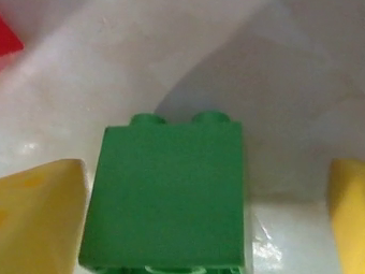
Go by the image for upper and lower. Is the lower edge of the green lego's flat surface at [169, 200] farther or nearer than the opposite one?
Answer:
nearer
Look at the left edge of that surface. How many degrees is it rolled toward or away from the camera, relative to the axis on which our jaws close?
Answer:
8 degrees away from the camera
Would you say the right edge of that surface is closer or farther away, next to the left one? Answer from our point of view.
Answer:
closer
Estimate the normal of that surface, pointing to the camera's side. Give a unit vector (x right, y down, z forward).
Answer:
(-0.19, -0.45, -0.87)
